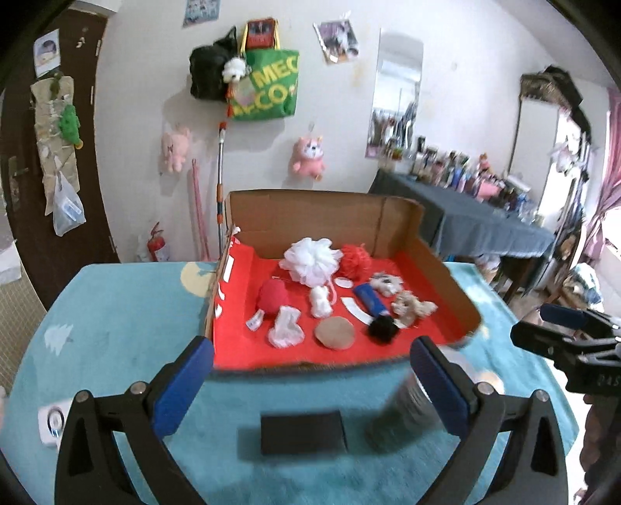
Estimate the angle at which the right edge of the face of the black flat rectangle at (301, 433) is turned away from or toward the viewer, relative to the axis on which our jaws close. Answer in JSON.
{"direction": "away", "degrees": 5}

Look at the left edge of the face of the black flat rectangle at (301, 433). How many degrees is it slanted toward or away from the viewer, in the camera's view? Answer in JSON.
{"direction": "toward", "degrees": 4}

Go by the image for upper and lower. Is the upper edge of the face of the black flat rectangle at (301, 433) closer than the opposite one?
no

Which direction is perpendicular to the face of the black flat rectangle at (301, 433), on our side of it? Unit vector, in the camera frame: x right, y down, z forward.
(0.09, -0.84, -0.53)

